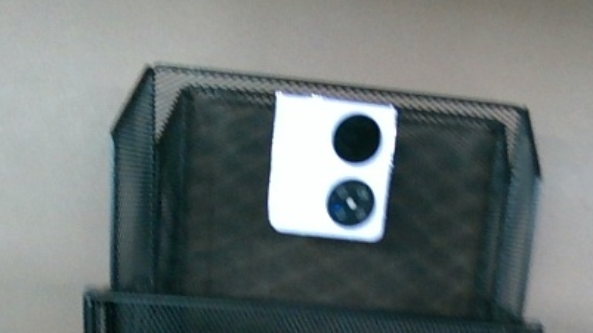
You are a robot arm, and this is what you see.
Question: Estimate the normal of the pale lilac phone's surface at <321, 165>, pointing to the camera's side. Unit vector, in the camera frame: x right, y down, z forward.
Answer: [-0.07, -0.06, -1.00]

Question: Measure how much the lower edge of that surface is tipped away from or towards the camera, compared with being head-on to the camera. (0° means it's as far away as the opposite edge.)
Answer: towards by 4 degrees

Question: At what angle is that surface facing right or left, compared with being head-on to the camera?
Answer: left by 1 degree

